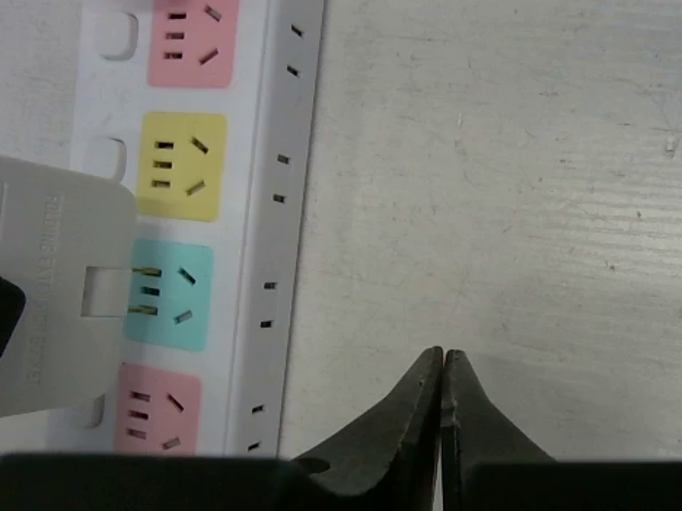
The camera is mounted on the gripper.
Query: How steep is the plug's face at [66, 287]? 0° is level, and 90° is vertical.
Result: 89°.
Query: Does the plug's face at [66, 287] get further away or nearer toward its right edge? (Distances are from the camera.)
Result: Further away.
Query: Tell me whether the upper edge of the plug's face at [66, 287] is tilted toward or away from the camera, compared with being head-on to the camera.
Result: Toward.
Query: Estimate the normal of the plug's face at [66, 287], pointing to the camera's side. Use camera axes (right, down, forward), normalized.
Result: (0.85, 0.14, -0.50)
